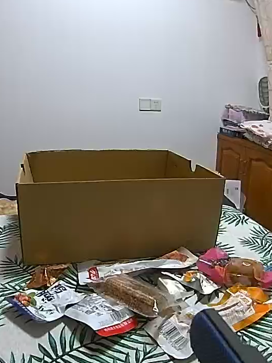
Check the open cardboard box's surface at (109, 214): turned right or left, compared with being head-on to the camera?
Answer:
right
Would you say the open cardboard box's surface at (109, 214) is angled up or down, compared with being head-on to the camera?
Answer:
down
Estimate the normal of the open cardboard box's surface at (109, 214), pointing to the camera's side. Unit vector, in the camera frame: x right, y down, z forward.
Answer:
(0.29, 0.30, -0.91)
